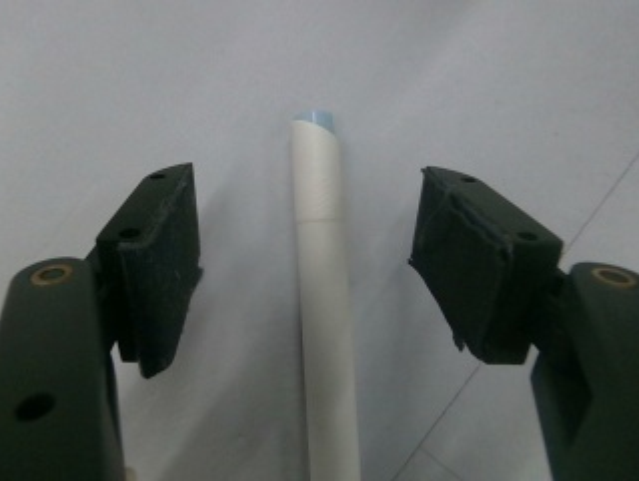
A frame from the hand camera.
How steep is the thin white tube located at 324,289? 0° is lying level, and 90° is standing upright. 3°
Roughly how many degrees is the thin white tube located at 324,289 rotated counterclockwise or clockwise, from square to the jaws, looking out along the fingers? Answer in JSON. {"direction": "counterclockwise", "degrees": 3}
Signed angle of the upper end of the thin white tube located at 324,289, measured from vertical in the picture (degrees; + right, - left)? -3
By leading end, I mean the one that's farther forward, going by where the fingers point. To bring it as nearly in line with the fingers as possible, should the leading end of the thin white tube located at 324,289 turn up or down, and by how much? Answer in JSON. {"turn": "down", "degrees": 73}
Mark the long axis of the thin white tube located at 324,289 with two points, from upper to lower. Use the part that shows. 315,115 and 334,480
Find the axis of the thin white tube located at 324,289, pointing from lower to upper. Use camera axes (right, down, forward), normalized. [-0.05, -1.00, -0.01]
